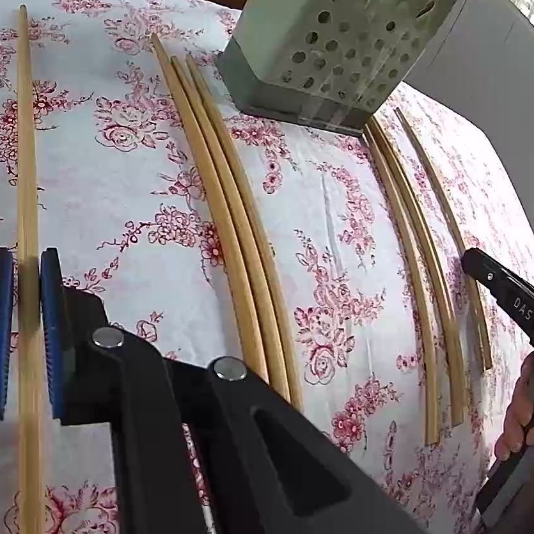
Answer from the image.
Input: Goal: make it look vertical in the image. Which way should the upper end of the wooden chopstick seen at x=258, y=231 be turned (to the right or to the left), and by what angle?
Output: Turn it 17 deg to the right
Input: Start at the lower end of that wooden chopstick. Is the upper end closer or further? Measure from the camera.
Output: Further
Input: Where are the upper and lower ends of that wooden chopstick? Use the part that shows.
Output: x=186, y=55 and x=298, y=414
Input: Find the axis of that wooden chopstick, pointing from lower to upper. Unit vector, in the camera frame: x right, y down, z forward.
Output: x=-0.30, y=-0.91, z=0.29
